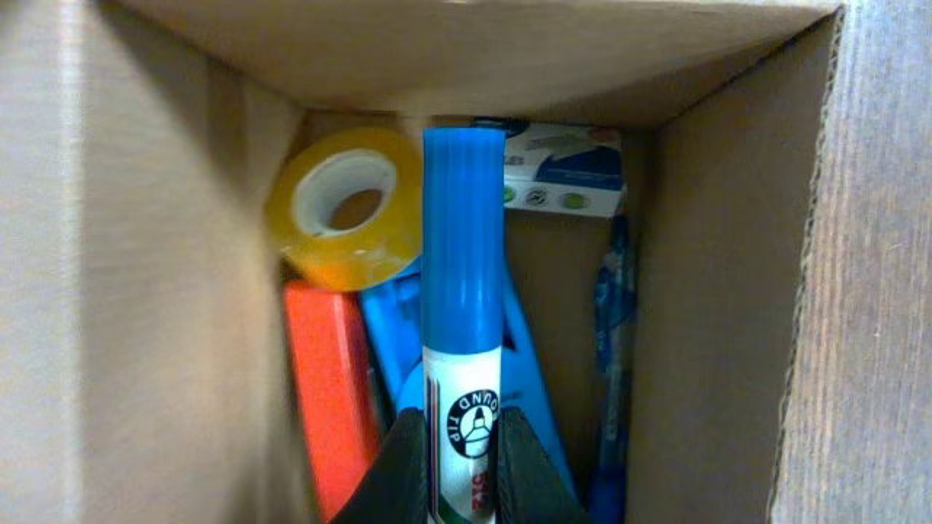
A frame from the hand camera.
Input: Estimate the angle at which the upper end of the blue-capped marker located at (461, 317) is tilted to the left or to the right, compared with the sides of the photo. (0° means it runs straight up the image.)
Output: 0°
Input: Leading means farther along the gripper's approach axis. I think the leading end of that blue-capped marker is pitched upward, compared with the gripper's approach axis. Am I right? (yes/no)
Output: yes
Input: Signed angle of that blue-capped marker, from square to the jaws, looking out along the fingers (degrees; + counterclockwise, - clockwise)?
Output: 1
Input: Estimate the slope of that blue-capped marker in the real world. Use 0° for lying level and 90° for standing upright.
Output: 2°
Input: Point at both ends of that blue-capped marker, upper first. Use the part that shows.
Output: (461, 129) and (462, 521)
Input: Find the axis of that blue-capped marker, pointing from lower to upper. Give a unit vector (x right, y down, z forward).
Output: x=0.00, y=-1.00, z=-0.07
